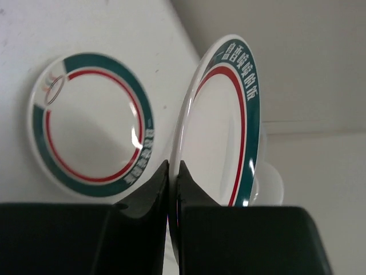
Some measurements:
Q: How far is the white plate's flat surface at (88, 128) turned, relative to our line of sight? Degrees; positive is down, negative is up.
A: -5
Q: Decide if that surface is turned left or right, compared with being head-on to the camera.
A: right
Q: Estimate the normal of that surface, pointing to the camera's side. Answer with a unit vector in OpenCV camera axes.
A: x=0.84, y=-0.04, z=-0.54
